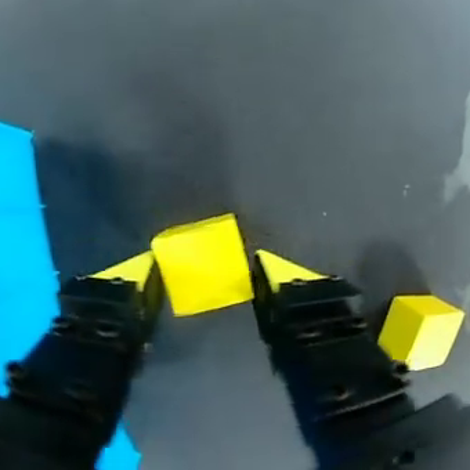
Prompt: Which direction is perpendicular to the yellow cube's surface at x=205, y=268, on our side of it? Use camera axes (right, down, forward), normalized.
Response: (0.19, 0.08, -0.98)

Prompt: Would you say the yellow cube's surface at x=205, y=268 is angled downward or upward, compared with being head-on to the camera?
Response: down

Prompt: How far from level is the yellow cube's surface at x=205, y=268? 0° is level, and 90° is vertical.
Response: 11 deg

